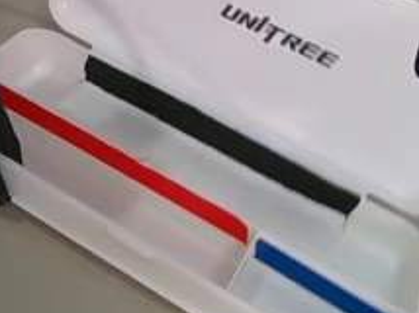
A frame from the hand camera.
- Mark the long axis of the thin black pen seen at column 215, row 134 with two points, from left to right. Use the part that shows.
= column 85, row 64 and column 355, row 209
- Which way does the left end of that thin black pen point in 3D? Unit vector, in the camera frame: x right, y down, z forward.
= (-0.88, -0.47, 0.01)
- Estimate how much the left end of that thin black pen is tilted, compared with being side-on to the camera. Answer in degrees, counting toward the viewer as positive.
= -1
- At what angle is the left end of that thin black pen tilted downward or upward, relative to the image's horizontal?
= upward by 28 deg
